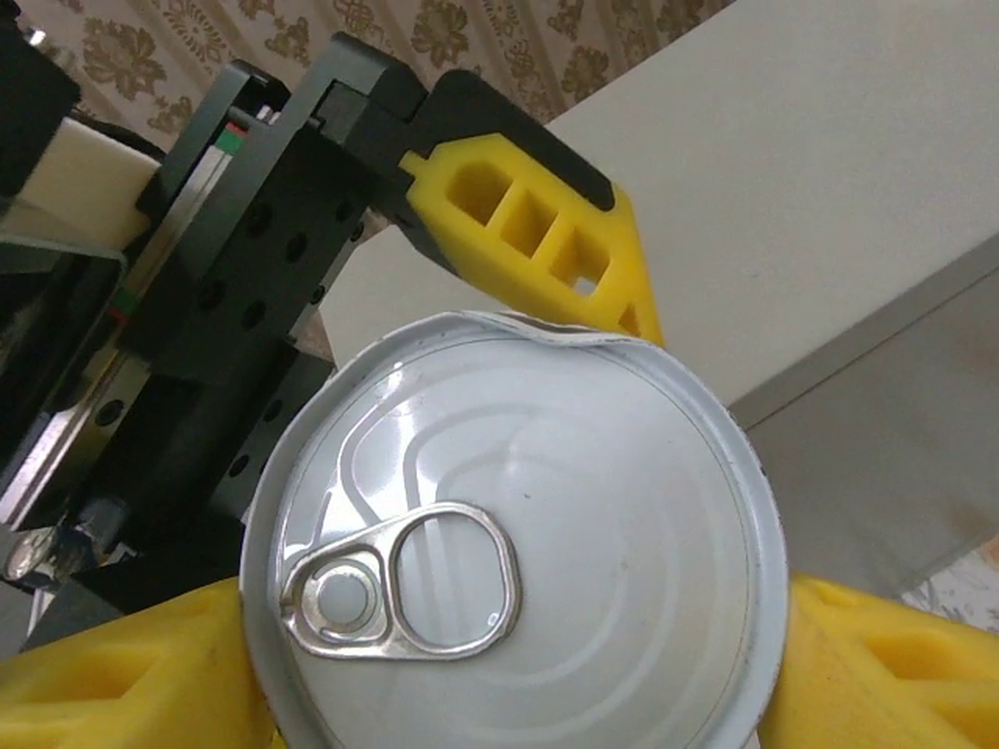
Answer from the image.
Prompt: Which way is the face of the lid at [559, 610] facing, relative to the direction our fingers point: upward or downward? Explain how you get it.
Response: Normal (right, down, forward): x=-0.11, y=-0.23, z=-0.97
Fingers: x=0.00, y=-0.42, z=0.91
Result: up

